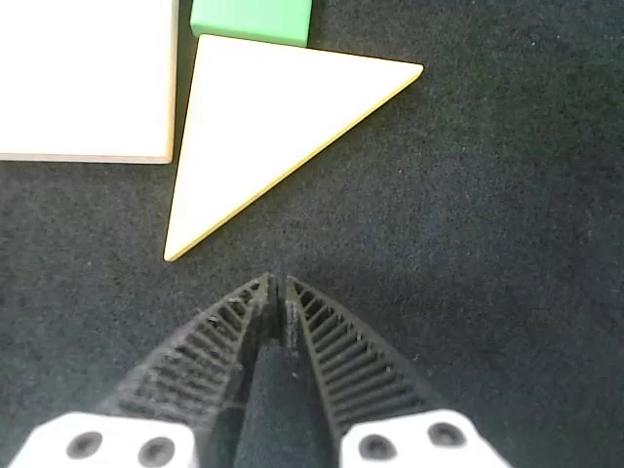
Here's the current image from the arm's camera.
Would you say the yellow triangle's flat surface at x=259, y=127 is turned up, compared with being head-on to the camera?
yes
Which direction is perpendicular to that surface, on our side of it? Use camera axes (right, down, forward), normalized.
[0.06, -0.10, -0.99]
